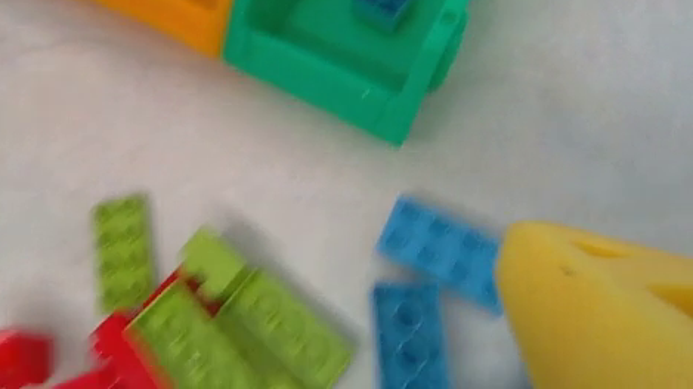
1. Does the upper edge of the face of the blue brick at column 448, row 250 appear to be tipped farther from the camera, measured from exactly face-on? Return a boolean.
True
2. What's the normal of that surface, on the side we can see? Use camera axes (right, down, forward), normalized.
[-0.03, -0.31, -0.95]
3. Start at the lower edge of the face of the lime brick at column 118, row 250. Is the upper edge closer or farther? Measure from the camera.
Farther
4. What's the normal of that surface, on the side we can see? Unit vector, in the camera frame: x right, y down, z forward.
[-0.05, -0.34, -0.94]
